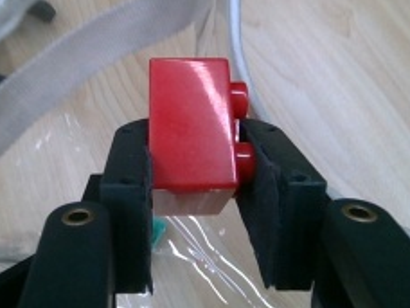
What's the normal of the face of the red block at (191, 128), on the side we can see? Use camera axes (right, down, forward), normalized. (0.09, -0.29, -0.95)
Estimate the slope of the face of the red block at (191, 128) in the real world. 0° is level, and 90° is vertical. 6°
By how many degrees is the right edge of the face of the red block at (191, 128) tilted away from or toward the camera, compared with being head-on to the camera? 3° away from the camera
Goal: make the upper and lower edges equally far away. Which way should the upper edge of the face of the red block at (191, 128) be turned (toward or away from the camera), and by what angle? turn it 21° toward the camera
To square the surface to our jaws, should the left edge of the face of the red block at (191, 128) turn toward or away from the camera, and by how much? turn it 1° toward the camera
